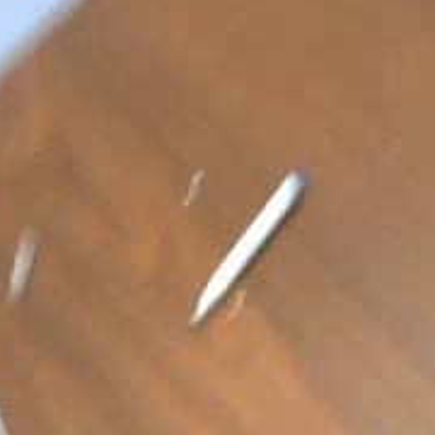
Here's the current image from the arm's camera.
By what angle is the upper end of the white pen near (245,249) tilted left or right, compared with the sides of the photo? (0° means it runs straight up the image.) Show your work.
Ends: upper (303,172); lower (191,322)
Result: 37 degrees right

